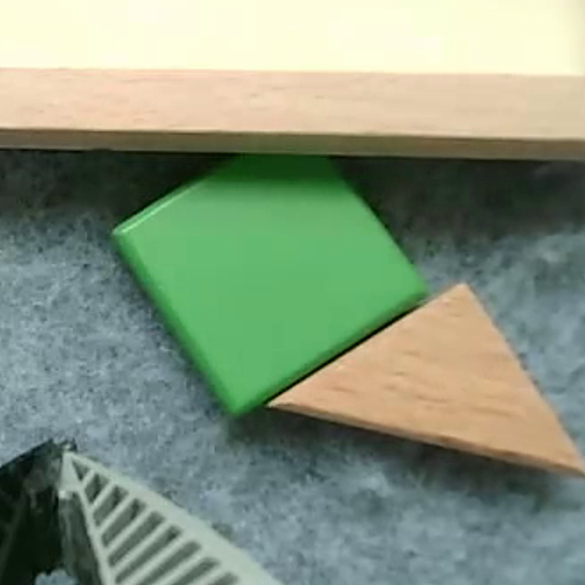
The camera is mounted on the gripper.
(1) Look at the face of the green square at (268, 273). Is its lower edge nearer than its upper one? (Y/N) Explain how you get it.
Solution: Normal (right, down, forward): (0.15, -0.15, -0.98)
Result: Y
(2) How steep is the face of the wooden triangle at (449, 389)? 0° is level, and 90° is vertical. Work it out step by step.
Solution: Normal (right, down, forward): (0.17, -0.14, -0.97)
Up: (0.14, -0.11, -0.98)
Result: 3 degrees
